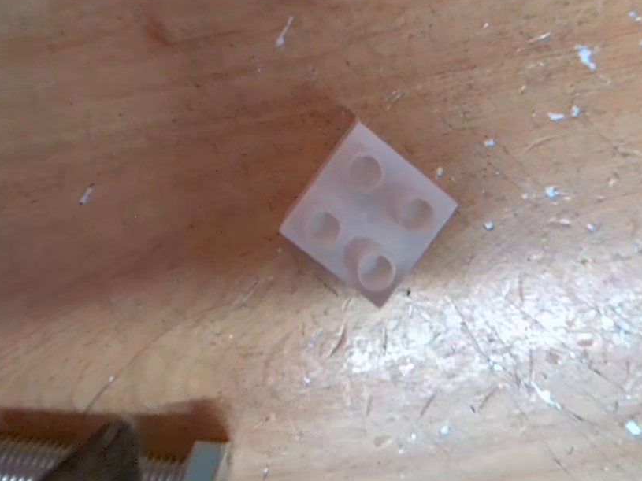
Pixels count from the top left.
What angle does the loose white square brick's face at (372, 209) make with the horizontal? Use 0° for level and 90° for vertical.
2°

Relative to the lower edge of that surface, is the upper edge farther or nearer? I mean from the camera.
nearer

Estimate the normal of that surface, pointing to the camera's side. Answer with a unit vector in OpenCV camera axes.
[0.01, 0.25, -0.97]

